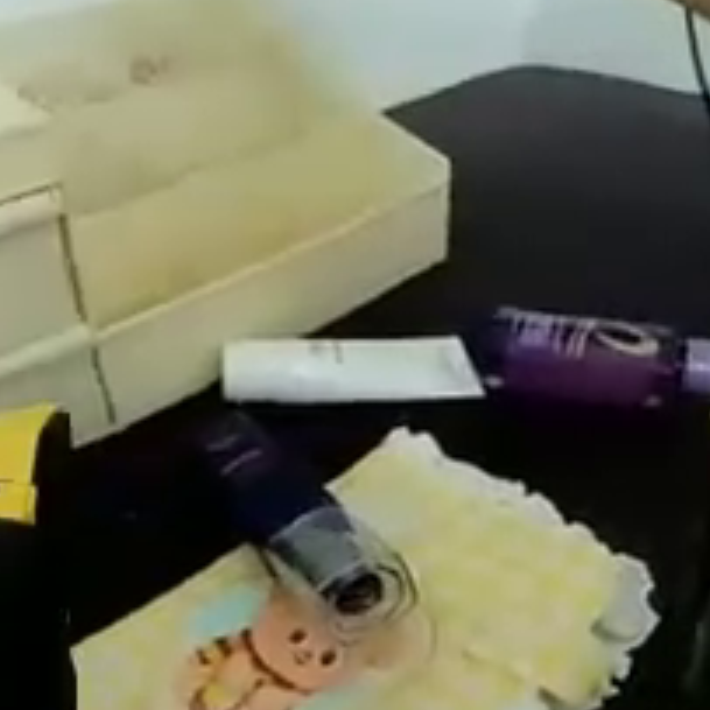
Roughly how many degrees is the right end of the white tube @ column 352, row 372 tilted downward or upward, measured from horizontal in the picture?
1° up.
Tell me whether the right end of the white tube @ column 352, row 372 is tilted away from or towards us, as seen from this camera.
Away.
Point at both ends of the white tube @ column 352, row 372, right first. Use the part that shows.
column 483, row 366 and column 221, row 371
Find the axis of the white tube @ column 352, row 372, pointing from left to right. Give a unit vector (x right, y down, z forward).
[0.97, -0.01, 0.25]
